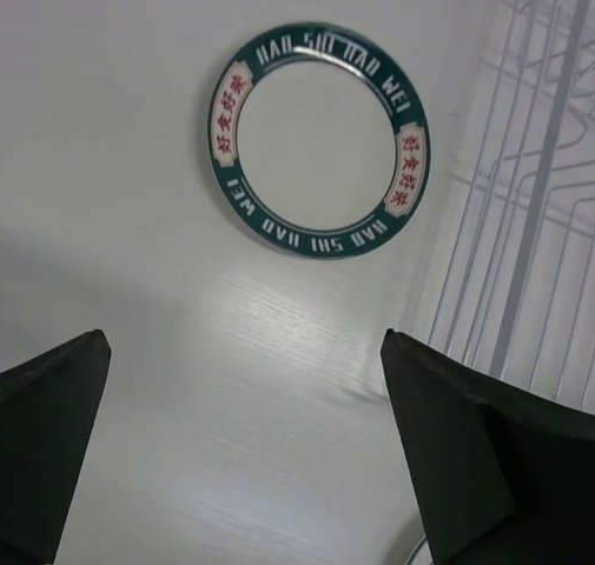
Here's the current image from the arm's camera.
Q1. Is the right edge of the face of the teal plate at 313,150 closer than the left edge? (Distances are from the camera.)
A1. No

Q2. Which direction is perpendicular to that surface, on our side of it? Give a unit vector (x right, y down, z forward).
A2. x=0.34, y=-0.03, z=-0.94

